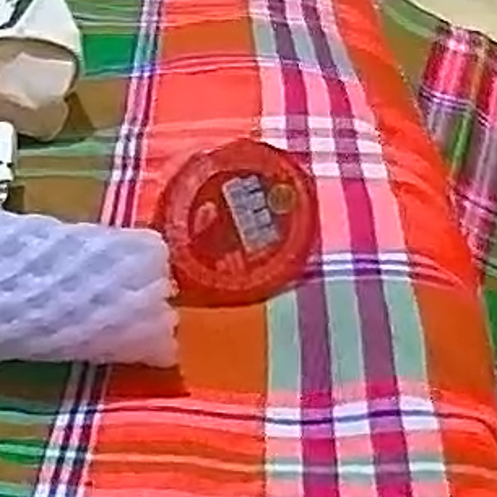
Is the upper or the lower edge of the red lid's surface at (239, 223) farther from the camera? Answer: lower
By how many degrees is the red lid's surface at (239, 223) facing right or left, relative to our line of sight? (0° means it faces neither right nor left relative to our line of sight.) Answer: 20 deg right
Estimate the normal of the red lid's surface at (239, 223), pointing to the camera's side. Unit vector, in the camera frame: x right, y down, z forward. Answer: (0.34, 0.30, -0.89)
